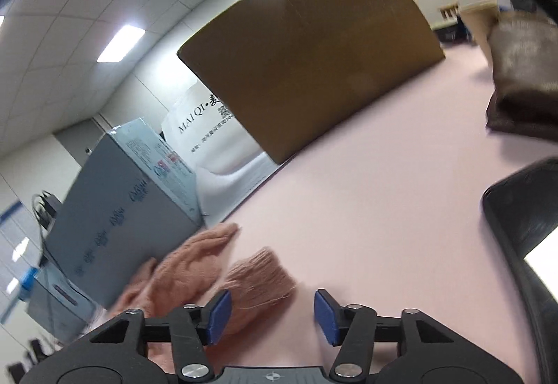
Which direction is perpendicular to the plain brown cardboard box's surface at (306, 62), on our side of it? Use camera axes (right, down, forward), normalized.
(0.04, 0.42, -0.91)
